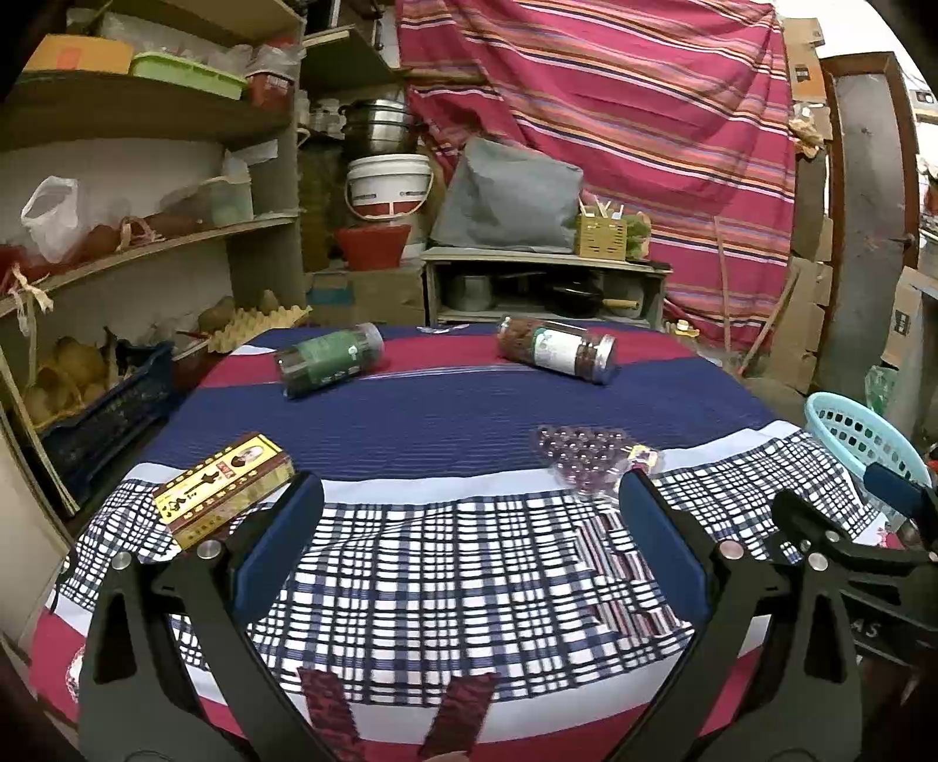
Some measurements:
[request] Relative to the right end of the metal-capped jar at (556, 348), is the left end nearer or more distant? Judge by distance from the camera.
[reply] more distant
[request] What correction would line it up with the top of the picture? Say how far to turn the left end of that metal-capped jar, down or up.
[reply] turn it down by 15 degrees
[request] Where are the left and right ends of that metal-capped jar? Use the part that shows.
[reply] (497, 332) and (615, 364)
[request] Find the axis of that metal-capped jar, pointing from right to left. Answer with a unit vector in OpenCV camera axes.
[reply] (-0.79, -0.28, 0.55)
